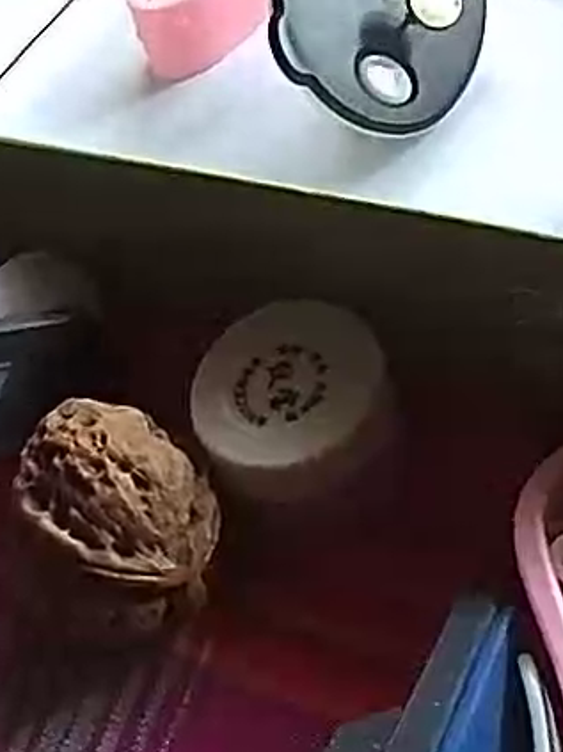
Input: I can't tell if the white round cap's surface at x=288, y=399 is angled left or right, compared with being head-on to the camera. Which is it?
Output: left
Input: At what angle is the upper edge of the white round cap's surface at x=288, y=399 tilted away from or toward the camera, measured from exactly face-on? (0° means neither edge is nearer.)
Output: 35 degrees away
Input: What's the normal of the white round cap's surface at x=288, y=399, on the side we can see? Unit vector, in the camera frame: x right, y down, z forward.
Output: (-0.33, -0.56, -0.76)
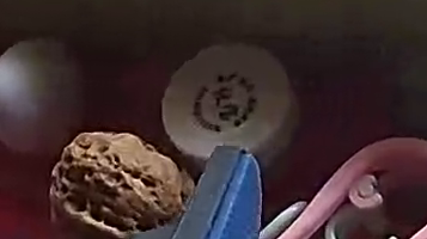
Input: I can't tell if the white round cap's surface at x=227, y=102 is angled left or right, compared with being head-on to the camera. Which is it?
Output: left
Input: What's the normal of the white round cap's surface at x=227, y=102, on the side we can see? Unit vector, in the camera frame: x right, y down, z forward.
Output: (-0.31, -0.43, -0.85)
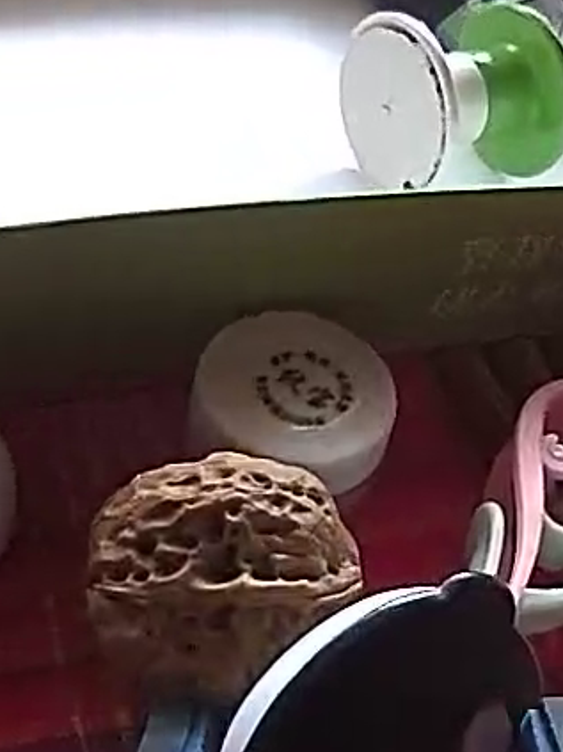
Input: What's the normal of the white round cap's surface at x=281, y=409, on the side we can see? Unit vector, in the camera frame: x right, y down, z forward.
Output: (0.16, -0.63, -0.76)
